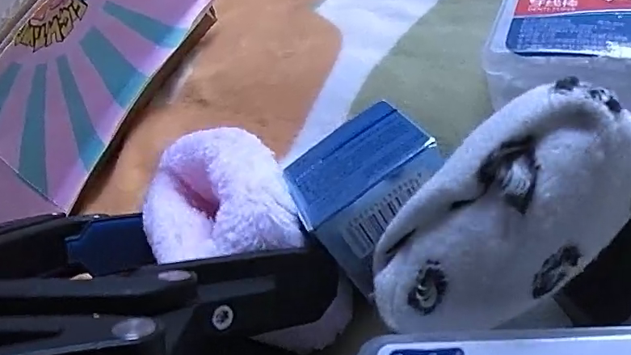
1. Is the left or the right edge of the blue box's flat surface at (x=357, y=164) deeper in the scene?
the left edge
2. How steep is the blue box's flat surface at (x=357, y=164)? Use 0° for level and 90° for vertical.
0 deg
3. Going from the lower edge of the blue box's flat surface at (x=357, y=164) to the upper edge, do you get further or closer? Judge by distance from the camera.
further
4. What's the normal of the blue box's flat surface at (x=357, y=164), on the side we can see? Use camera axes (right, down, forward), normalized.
x=-0.47, y=-0.59, z=-0.66
